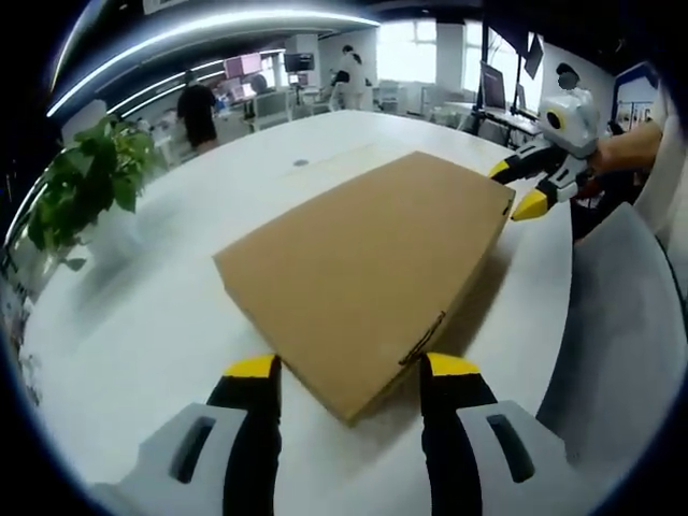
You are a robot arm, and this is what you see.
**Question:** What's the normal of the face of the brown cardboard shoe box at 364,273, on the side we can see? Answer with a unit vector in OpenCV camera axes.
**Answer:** (-0.05, -0.69, -0.72)

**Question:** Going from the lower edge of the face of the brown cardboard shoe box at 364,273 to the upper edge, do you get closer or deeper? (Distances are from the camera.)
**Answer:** Deeper.

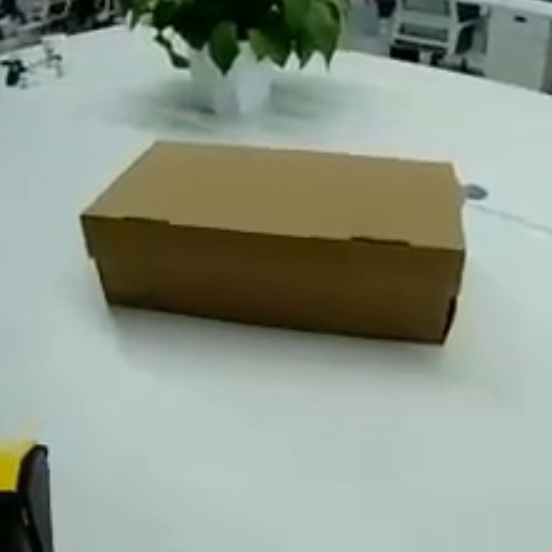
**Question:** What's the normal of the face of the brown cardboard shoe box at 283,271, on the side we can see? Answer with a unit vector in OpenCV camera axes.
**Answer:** (-0.23, 0.59, -0.77)

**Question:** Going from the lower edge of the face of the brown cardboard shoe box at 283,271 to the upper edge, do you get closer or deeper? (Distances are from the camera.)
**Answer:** Closer.

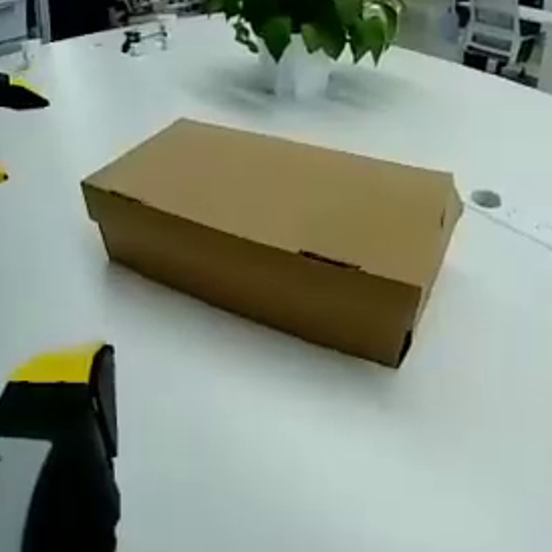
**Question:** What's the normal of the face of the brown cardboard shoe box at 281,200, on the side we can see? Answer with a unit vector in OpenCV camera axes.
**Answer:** (-0.04, -0.73, -0.68)

